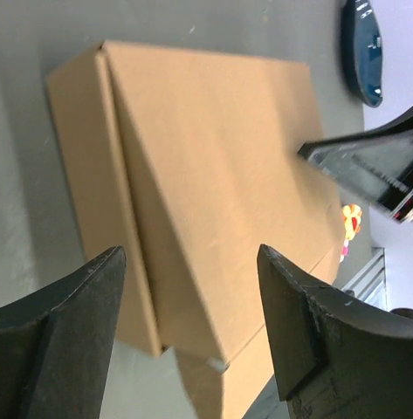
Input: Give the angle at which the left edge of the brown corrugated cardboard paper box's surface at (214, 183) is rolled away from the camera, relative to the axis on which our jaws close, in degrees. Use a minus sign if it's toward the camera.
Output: -44
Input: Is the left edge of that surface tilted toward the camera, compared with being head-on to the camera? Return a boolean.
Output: true
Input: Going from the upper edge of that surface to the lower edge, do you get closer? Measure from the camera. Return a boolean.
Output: true
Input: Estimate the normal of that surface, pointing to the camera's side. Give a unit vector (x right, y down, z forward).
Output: x=0.72, y=-0.22, z=-0.66
